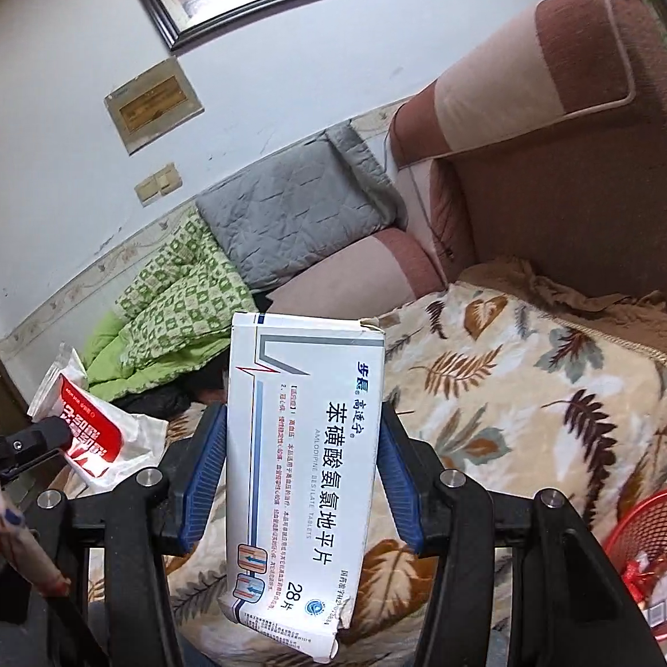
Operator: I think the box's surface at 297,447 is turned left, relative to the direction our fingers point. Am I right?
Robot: yes
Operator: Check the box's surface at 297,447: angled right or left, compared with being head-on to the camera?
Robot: left
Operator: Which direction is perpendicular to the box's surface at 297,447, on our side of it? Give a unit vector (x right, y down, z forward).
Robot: x=-0.11, y=-0.12, z=-0.99
